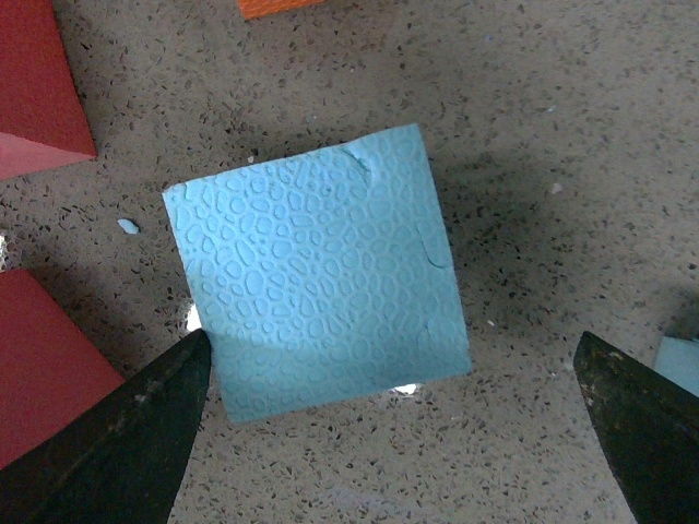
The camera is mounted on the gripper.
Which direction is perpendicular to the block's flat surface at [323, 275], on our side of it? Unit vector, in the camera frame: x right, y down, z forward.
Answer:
(0.06, 0.07, -1.00)
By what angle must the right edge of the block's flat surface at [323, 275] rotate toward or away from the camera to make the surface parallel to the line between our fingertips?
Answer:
Turn it 3 degrees toward the camera
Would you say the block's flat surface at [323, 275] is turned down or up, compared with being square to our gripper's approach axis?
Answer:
Up
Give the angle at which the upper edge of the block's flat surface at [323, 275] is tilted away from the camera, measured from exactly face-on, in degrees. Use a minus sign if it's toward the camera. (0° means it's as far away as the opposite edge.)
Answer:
-6
